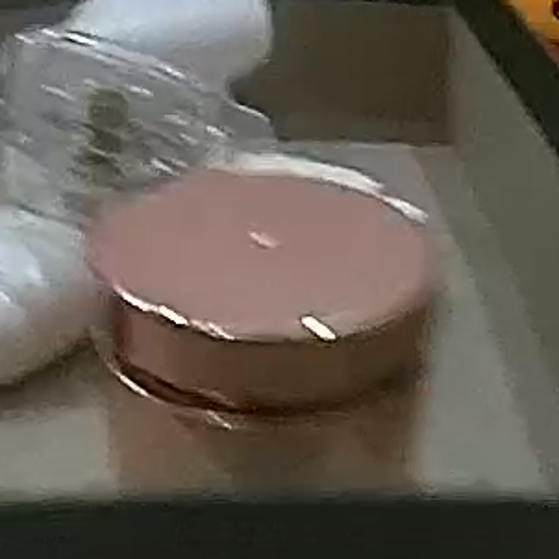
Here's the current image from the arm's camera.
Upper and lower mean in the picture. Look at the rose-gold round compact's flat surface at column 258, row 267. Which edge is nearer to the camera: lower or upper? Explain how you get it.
Normal (right, down, forward): (0.03, -0.83, -0.56)
Result: lower
